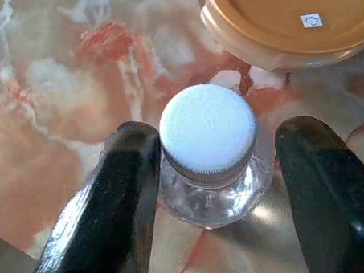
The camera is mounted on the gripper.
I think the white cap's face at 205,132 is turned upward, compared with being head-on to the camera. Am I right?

yes

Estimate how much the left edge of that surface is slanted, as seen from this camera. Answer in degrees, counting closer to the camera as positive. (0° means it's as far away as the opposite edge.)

-1

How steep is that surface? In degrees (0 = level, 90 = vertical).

5°

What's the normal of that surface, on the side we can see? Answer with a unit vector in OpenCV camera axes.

[-0.08, -0.36, -0.93]

